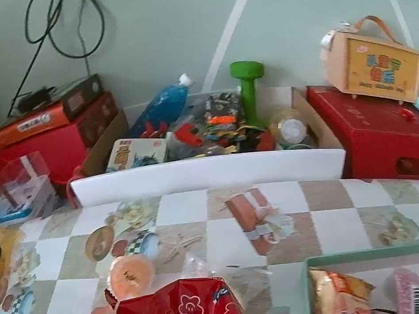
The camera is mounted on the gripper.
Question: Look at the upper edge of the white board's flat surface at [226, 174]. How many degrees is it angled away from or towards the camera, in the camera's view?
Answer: 18° towards the camera

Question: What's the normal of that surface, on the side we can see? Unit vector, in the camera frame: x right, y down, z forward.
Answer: x=-0.04, y=0.24, z=-0.97

